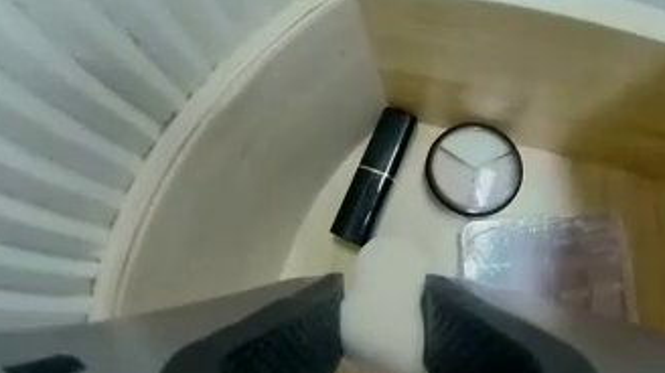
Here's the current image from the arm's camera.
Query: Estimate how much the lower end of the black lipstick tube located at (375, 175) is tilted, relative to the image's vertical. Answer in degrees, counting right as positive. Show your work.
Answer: Ends: lower (346, 241); upper (402, 111)
Result: -23
